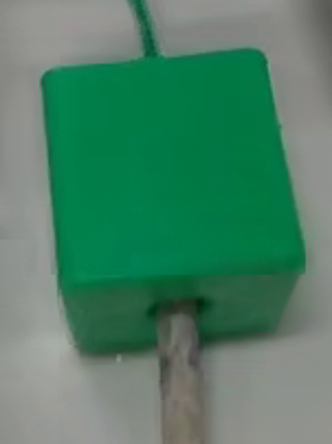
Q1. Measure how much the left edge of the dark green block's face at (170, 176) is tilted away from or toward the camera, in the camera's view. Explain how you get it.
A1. Normal (right, down, forward): x=0.02, y=-0.36, z=-0.93
Result: 1 degree toward the camera.

